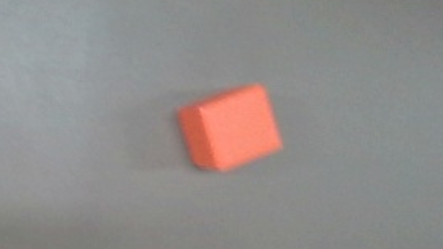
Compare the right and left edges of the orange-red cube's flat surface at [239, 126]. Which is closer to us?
Left
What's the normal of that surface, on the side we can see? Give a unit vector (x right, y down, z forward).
(0.38, 0.00, -0.92)
